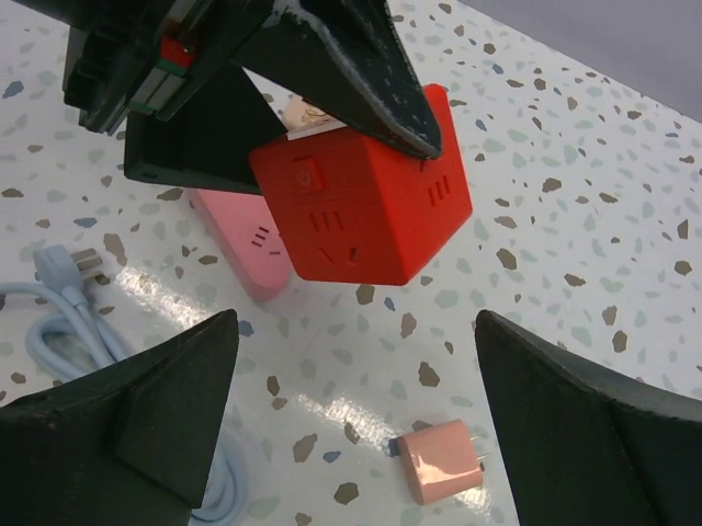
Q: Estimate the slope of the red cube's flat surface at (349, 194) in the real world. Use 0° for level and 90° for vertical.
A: 70 degrees
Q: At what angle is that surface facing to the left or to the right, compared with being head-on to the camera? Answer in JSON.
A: {"direction": "left", "degrees": 35}
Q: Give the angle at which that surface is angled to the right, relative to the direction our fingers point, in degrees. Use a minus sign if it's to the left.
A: -32
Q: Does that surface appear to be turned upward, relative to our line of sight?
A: no
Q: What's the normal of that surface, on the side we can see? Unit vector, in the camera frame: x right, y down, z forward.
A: [-0.53, 0.48, -0.70]
